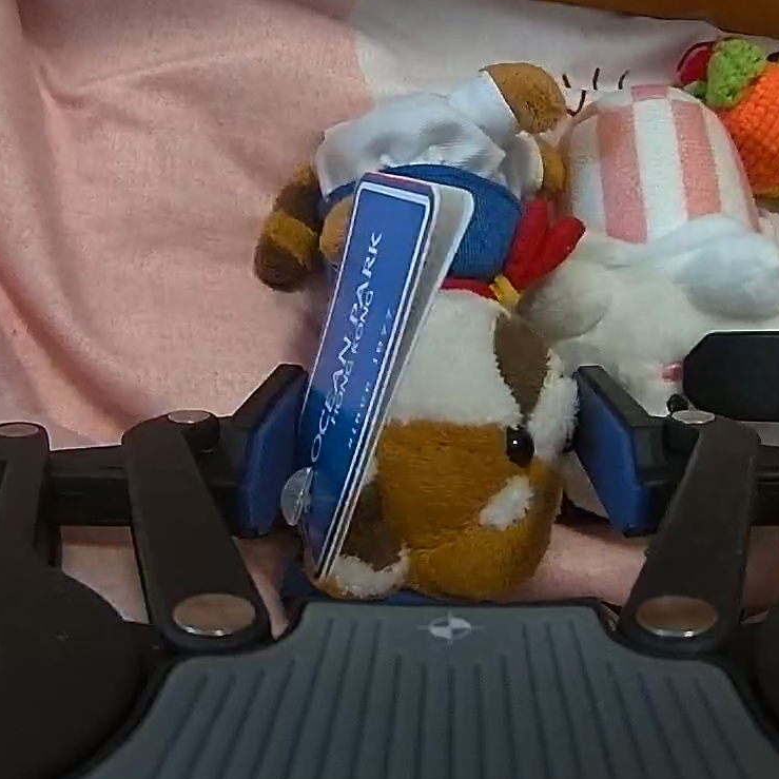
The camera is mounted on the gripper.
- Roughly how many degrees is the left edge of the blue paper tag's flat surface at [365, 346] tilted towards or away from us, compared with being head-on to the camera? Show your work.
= Normal (right, down, forward): [-0.70, -0.04, -0.72]
Result: Away from us by 46 degrees
